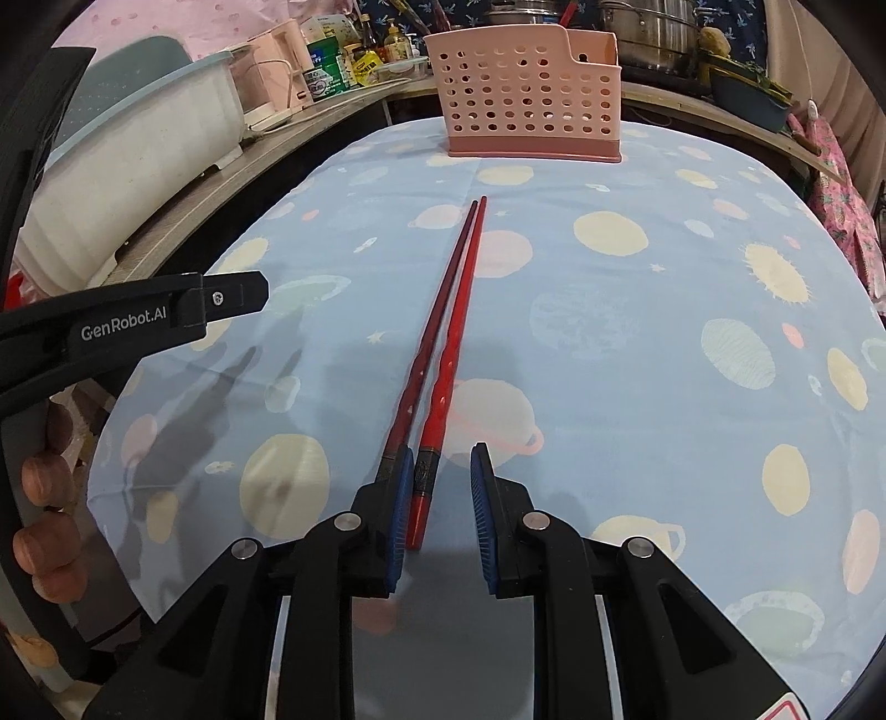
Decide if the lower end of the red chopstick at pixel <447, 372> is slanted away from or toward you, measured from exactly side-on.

toward me

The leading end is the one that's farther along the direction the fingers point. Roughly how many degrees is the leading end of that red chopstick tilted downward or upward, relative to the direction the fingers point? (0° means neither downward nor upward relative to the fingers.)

42 deg upward

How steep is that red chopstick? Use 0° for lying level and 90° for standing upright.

0 deg

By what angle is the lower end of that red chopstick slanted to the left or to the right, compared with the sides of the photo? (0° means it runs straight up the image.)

12 deg to the left

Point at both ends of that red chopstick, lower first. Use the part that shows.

<410, 549> and <483, 195>

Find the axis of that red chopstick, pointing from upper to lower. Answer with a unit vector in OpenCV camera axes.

(-0.18, 0.80, -0.57)

